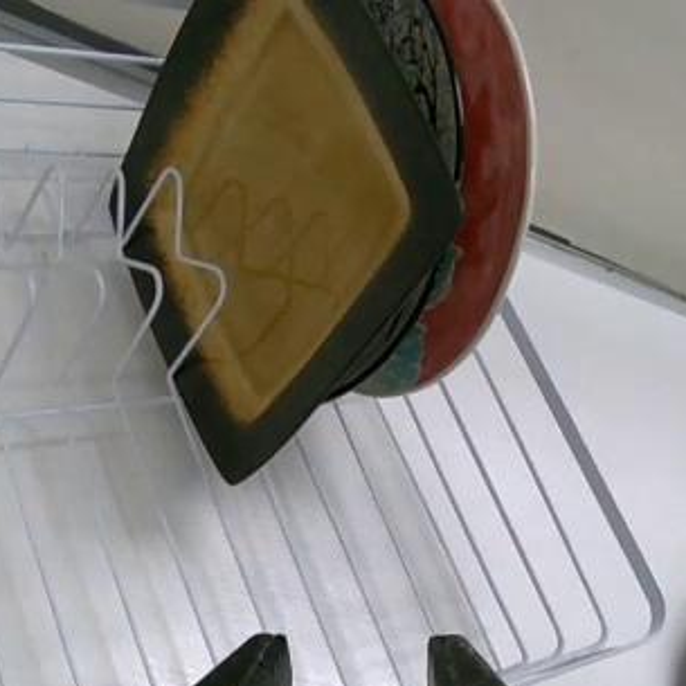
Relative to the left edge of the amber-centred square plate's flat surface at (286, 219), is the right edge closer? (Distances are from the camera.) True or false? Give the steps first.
Normal (right, down, forward): [-0.72, -0.06, -0.70]
Result: true
